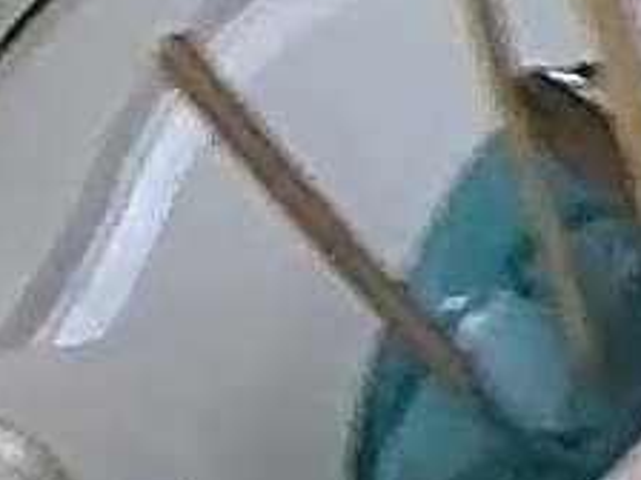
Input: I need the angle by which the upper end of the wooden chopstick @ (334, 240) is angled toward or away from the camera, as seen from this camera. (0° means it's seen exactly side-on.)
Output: 0 deg
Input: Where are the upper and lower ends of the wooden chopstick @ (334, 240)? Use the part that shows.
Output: (163, 37) and (515, 436)
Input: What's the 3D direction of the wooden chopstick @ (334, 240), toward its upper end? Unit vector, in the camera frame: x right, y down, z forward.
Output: (-0.69, -0.72, 0.00)
